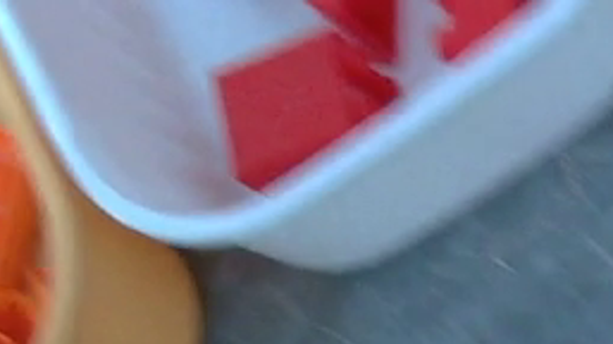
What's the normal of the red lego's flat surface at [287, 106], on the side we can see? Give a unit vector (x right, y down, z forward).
[-0.53, -0.34, -0.77]
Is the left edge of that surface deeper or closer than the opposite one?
Deeper.
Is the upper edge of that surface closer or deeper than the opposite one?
Deeper.
